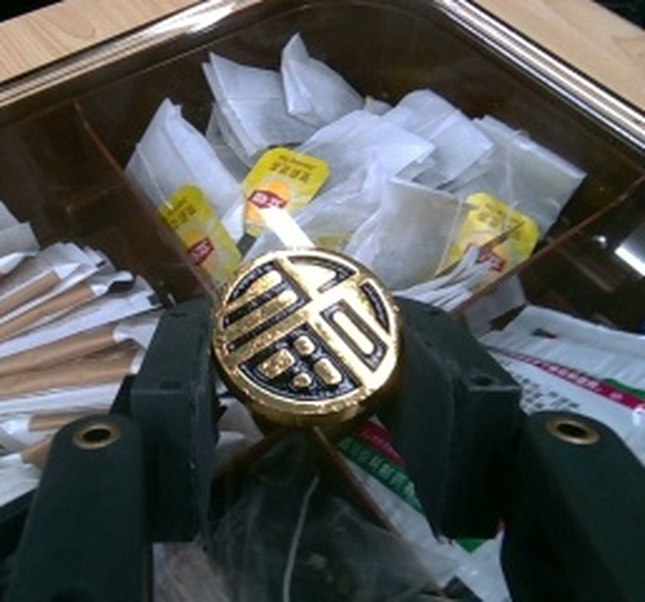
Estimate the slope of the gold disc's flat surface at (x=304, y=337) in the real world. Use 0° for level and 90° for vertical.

5°

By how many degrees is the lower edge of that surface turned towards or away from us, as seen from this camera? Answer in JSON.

{"direction": "towards", "degrees": 31}

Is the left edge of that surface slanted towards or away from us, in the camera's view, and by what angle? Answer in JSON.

{"direction": "away", "degrees": 2}

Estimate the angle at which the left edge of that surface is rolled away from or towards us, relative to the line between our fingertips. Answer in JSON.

{"direction": "away", "degrees": 6}

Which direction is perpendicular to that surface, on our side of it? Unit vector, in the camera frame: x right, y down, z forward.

(0.00, -0.58, -0.82)

